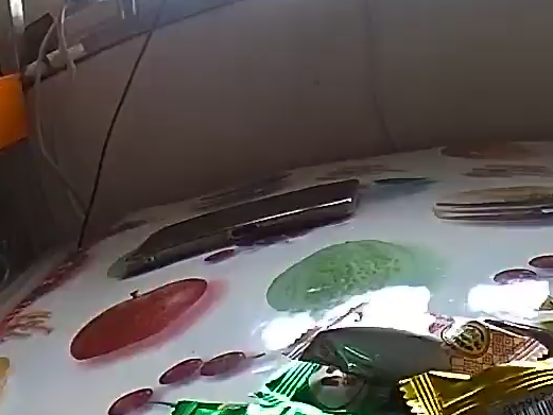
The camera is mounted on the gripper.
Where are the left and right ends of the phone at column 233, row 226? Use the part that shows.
column 108, row 267 and column 361, row 196
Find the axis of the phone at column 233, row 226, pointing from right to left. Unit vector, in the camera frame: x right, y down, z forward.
x=-0.96, y=0.19, z=0.20
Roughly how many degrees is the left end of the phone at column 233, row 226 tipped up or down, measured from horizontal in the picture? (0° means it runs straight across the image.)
16 deg down
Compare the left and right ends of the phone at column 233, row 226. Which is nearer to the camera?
The right end
